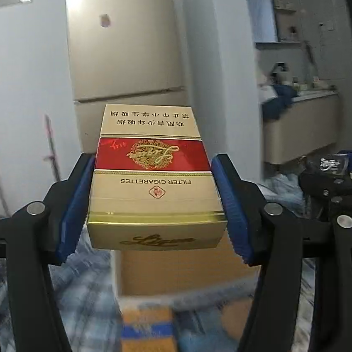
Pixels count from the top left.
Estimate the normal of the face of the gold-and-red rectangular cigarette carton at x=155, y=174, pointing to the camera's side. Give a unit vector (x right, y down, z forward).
x=0.10, y=-0.68, z=-0.73
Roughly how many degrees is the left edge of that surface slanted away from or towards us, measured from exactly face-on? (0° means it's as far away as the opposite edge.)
Towards by 4 degrees
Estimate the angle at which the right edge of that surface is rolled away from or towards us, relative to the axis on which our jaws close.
Away by 2 degrees
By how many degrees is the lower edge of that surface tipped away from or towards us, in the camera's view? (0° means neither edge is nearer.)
Towards by 43 degrees
